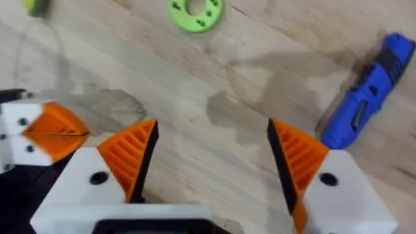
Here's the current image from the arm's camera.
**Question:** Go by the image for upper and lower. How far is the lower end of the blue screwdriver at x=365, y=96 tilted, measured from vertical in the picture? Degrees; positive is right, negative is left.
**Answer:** -37

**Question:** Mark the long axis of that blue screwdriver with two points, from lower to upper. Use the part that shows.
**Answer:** x=327, y=146 and x=409, y=37

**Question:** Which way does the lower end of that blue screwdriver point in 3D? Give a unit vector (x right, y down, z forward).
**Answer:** x=-0.51, y=0.84, z=0.21

